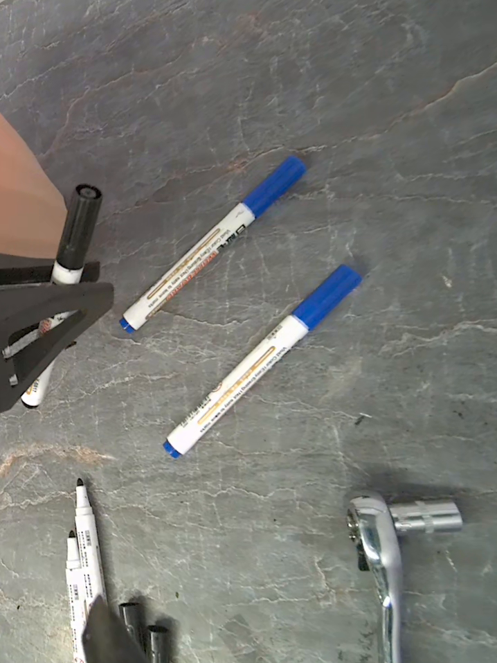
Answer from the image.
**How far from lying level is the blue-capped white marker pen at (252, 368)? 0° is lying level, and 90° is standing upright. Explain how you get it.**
Ends: lower (168, 453); upper (352, 268)
Axis, upper to lower (right, down, forward): [-0.67, 0.74, -0.02]
Up: [-0.23, -0.23, -0.94]
Result: 0°

